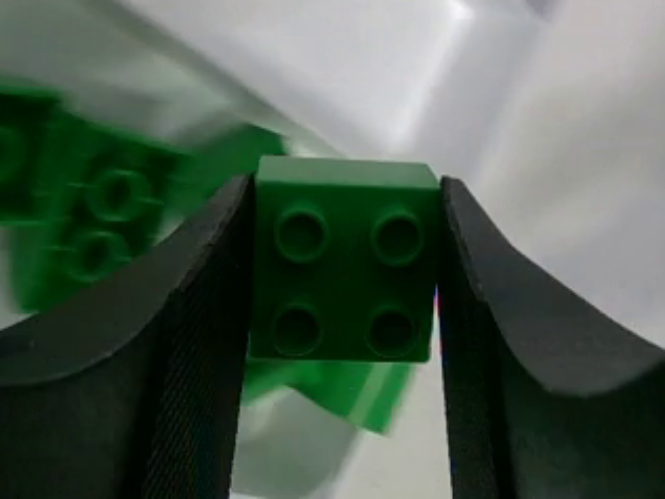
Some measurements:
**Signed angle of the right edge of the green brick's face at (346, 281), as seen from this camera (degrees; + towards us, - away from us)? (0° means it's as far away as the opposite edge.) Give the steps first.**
Normal (right, down, forward): x=0.02, y=0.29, z=-0.96
Result: -2

